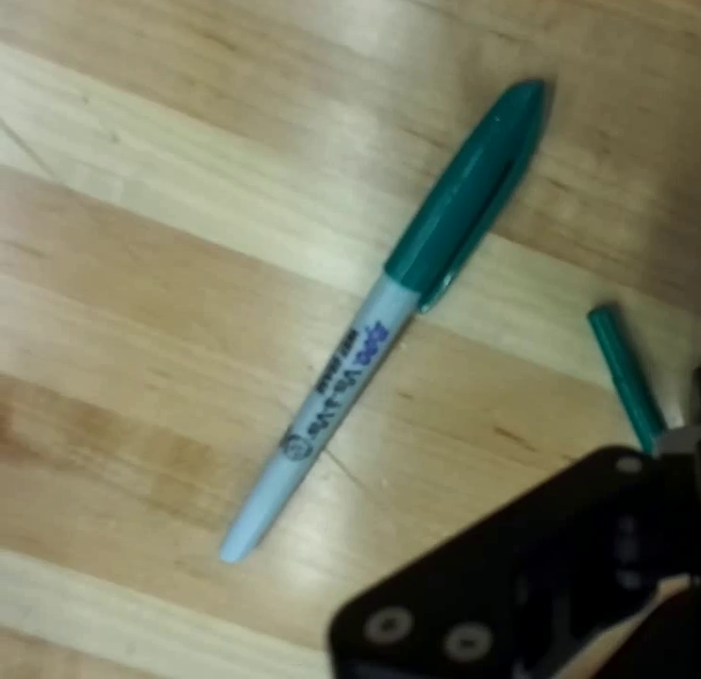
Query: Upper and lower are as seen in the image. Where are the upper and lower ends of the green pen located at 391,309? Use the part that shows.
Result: 543,82 and 222,560
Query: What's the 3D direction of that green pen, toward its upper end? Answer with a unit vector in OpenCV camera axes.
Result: [0.48, -0.77, -0.42]
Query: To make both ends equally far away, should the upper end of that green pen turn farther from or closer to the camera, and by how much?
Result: turn it 25° farther from the camera
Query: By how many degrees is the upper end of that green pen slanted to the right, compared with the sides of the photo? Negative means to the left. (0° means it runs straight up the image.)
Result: 34
